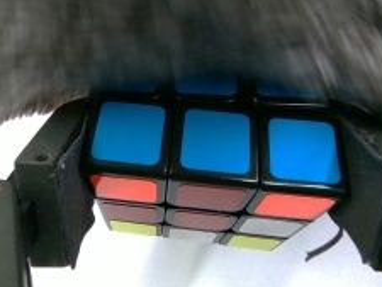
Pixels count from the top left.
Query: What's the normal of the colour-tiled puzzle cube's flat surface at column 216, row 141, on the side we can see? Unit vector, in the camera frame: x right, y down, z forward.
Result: [0.01, -0.35, -0.94]
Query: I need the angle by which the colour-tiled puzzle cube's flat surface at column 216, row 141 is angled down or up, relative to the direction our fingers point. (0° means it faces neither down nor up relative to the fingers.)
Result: 42° up
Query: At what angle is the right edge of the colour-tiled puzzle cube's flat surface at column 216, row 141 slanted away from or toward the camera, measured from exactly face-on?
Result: 5° away from the camera
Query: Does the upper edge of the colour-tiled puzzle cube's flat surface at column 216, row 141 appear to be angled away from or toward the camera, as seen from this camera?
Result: away from the camera
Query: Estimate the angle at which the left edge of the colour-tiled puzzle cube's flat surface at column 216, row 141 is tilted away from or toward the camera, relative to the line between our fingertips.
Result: 3° away from the camera
